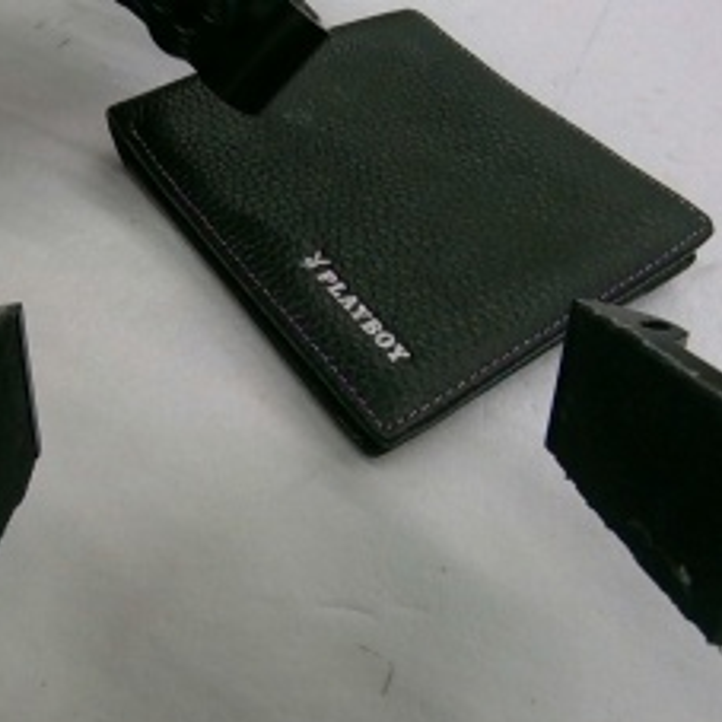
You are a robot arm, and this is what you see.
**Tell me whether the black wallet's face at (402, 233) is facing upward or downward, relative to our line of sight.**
Up.

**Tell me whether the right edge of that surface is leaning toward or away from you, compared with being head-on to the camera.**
Away.

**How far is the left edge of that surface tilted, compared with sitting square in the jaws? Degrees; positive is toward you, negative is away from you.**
-3

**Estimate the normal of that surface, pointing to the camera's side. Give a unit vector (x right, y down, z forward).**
(0.11, -0.55, -0.83)

